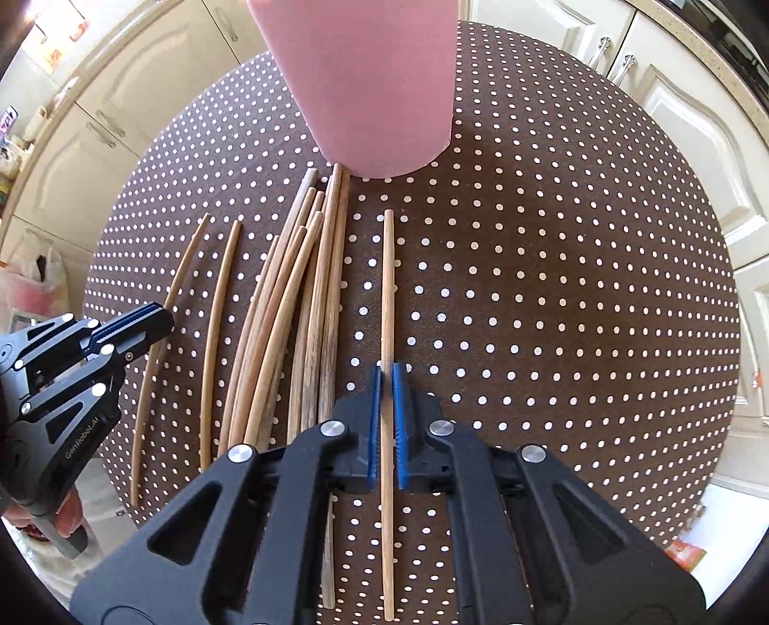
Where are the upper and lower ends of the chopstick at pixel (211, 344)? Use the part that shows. (237, 219) and (206, 470)
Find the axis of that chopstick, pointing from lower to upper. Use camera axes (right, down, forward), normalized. (0.10, -0.98, 0.16)
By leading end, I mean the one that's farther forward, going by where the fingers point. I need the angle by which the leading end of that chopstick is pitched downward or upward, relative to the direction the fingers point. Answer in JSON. {"direction": "up", "degrees": 63}
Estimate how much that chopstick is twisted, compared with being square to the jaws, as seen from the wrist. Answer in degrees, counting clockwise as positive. 6
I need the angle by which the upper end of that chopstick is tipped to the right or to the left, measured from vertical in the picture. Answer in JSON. {"direction": "right", "degrees": 7}
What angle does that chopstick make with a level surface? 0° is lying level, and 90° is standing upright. 1 degree.
